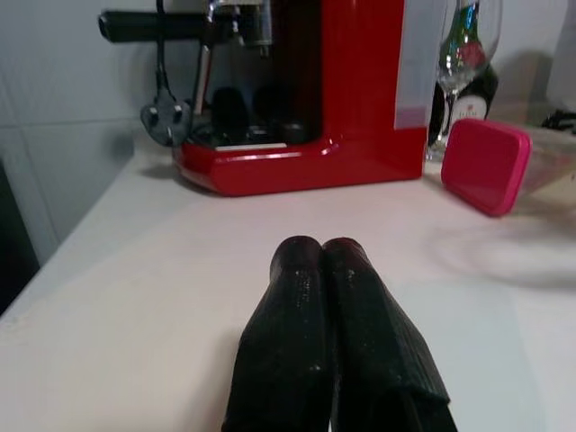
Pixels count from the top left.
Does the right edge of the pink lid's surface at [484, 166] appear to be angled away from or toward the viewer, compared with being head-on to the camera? Toward.
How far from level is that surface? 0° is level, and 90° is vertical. 86 degrees.
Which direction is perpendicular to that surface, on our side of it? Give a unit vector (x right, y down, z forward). [-0.99, 0.00, -0.11]
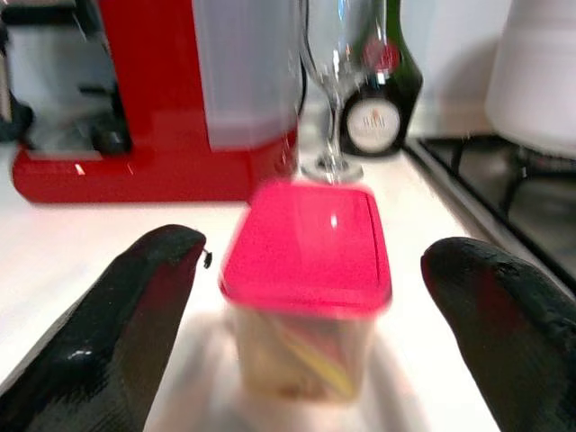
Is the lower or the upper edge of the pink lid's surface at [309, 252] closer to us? Lower.
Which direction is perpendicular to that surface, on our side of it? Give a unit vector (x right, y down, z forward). [-0.01, -0.85, -0.53]
